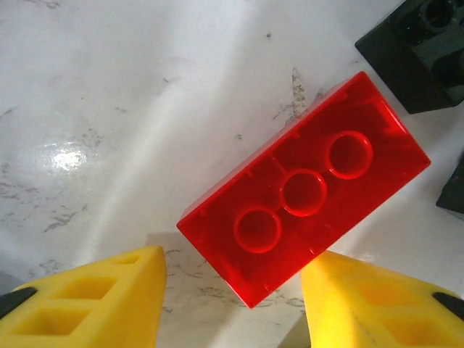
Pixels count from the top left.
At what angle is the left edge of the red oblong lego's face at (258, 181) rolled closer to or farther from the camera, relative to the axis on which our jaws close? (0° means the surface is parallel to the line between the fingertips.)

closer by 3 degrees

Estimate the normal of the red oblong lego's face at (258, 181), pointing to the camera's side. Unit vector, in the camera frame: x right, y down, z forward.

x=0.04, y=0.09, z=-1.00

